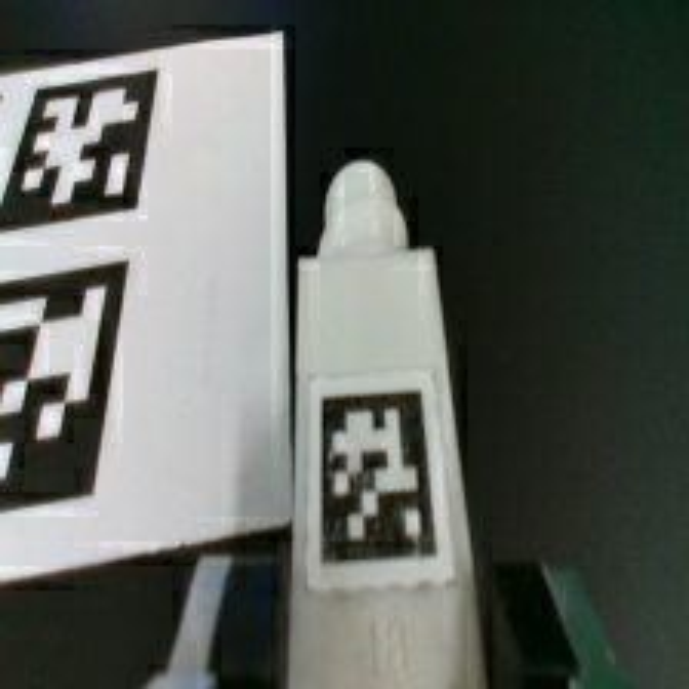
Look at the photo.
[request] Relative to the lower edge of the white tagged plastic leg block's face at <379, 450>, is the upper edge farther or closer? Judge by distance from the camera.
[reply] farther
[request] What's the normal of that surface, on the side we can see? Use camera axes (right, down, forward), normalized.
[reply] [-0.03, -0.63, -0.77]
